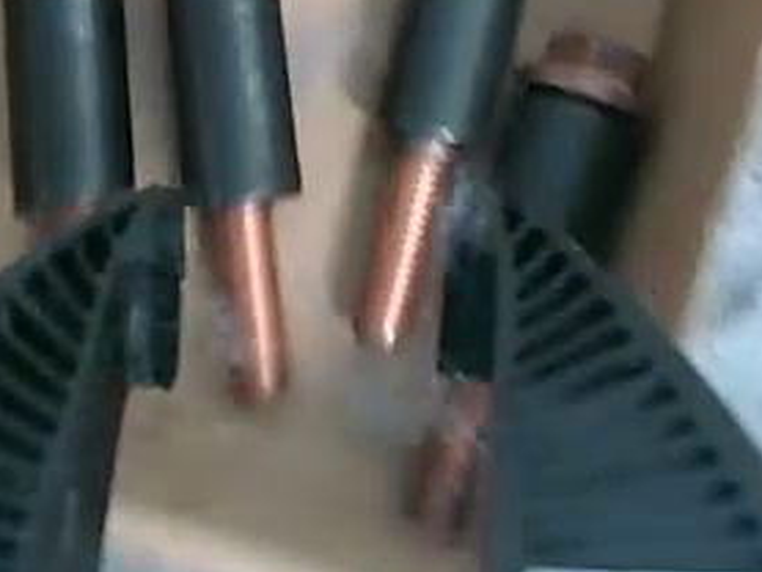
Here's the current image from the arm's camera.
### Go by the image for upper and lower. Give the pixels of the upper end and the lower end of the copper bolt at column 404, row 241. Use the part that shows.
column 431, row 137 and column 376, row 349

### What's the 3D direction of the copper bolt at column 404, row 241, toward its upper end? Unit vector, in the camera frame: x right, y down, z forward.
[0.26, -0.96, -0.10]

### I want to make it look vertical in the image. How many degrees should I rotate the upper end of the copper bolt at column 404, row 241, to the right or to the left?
turn it left by 14°

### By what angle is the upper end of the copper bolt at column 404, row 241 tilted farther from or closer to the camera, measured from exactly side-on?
closer by 4°

